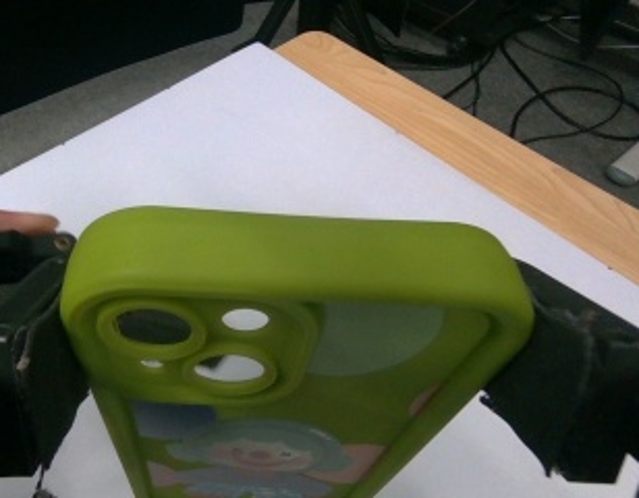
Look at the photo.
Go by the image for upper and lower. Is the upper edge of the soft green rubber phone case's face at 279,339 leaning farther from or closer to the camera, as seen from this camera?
closer to the camera
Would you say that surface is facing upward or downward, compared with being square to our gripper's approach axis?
downward
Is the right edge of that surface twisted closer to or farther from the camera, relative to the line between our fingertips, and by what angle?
closer to the camera by 1°
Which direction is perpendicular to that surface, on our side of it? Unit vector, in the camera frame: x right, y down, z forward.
x=0.12, y=0.71, z=-0.70
